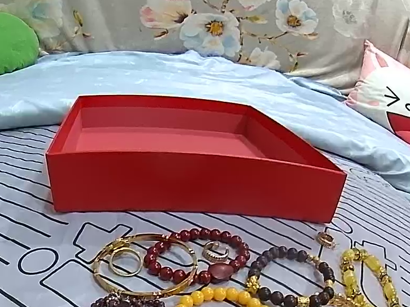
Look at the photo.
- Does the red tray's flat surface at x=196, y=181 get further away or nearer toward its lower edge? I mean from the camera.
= further away
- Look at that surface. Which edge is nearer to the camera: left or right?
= the left edge
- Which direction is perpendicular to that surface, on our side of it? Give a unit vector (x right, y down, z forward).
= x=0.22, y=0.37, z=-0.90
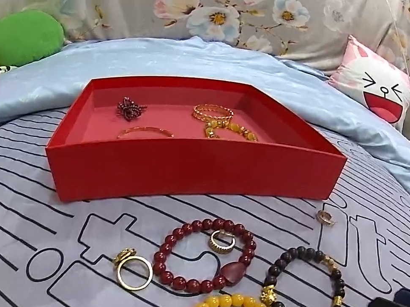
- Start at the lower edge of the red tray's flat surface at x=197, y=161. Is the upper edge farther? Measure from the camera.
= no
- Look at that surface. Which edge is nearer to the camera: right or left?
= the left edge
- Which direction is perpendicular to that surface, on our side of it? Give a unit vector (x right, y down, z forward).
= x=0.22, y=0.50, z=-0.84
